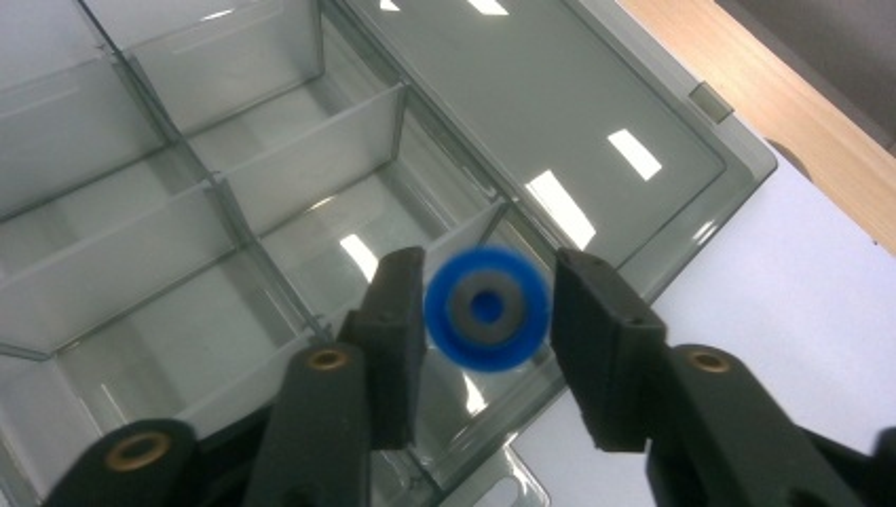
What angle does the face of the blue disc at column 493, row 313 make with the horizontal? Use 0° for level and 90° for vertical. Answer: 24 degrees
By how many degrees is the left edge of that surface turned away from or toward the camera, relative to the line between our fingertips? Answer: 1 degree away
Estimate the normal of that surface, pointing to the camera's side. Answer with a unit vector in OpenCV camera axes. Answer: [0.00, 0.00, -1.00]
